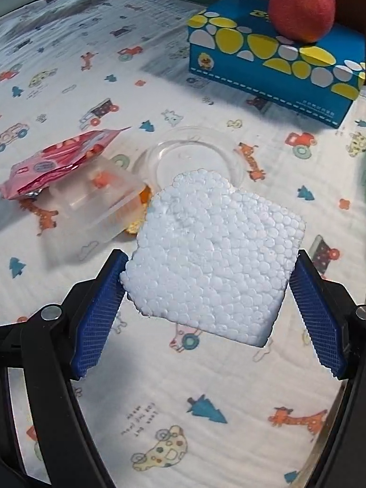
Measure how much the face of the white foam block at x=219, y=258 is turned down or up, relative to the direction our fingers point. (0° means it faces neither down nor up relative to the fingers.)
43 degrees up.

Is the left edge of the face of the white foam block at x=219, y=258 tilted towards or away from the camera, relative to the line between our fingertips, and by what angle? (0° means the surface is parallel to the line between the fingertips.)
2 degrees towards the camera.

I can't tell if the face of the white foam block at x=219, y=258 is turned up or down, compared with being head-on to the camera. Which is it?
Up.

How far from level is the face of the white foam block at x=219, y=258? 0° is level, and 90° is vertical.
10 degrees.

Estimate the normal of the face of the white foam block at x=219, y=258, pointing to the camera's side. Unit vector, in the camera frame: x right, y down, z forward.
[-0.04, -0.25, -0.97]

